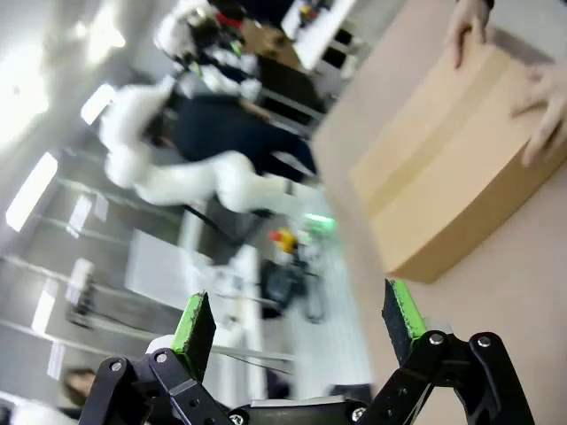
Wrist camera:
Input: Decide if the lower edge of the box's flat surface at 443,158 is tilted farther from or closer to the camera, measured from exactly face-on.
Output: Closer
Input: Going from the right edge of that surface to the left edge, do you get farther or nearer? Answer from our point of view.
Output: Farther
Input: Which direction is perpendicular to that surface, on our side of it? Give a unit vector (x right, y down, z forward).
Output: x=-0.87, y=-0.28, z=-0.40
